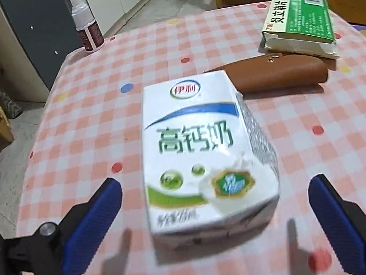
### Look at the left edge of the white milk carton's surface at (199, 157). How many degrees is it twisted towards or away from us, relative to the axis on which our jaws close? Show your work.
Normal (right, down, forward): x=-0.19, y=-0.58, z=-0.79
Line between the fingertips: x=0.99, y=0.01, z=-0.12
Result: Away from us by 5°

